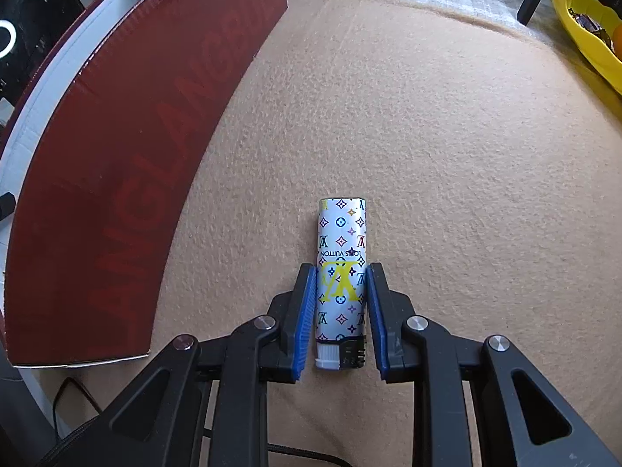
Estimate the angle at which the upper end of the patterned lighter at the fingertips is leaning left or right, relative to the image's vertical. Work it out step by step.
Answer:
Ends: upper (x=343, y=197); lower (x=338, y=369)
Result: right by 2°
